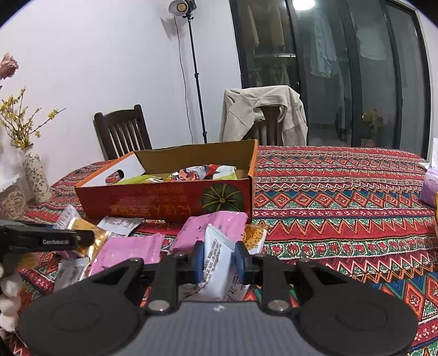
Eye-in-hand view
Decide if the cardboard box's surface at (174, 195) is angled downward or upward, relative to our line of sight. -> downward
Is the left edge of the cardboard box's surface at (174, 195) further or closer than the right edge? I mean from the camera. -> further
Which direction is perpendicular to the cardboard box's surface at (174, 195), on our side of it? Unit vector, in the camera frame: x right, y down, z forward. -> [-0.18, 0.45, -0.87]
